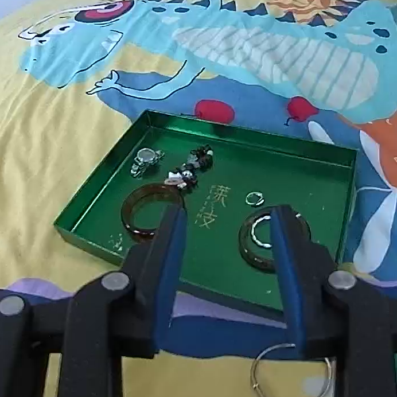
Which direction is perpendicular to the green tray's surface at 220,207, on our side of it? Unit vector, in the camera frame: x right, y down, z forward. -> (-0.12, -0.61, -0.79)
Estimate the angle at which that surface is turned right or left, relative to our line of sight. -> 6 degrees left
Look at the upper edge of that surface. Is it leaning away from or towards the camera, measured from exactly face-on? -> away from the camera
